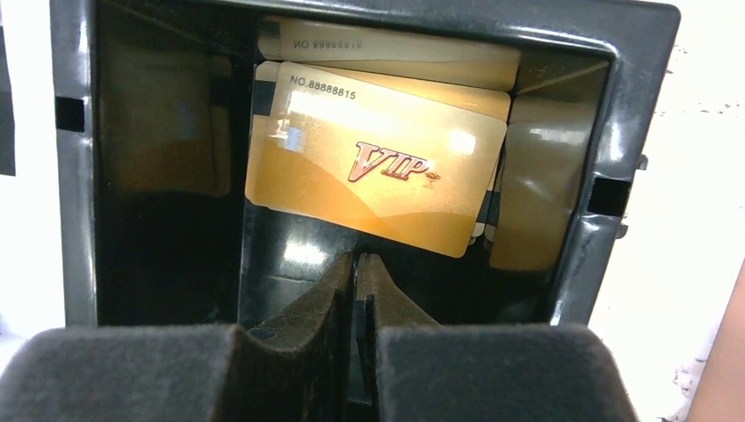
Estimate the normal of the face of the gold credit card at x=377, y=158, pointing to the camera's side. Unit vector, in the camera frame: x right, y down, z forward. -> x=-0.10, y=0.22, z=-0.97
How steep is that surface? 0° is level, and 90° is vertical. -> 1°
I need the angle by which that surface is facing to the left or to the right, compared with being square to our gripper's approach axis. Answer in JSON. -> {"direction": "left", "degrees": 7}
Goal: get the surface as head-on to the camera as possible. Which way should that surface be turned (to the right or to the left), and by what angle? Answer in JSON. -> {"turn": "right", "degrees": 5}
